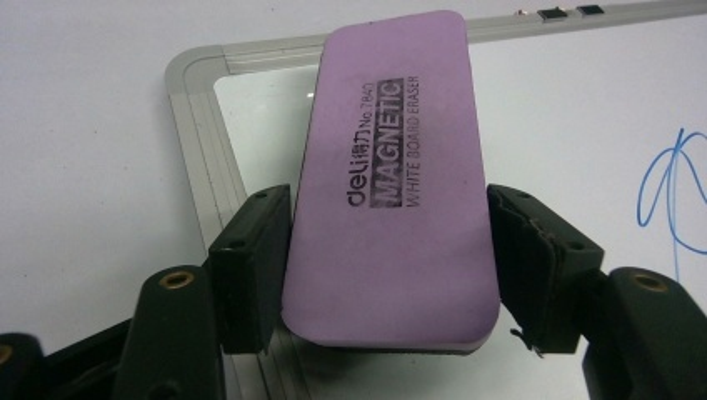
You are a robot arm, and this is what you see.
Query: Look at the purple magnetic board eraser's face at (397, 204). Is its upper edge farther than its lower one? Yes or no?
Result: Yes
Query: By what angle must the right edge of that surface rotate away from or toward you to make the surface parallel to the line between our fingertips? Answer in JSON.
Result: {"turn": "away", "degrees": 5}
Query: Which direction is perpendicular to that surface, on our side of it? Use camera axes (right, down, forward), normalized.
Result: (-0.08, -0.41, -0.91)
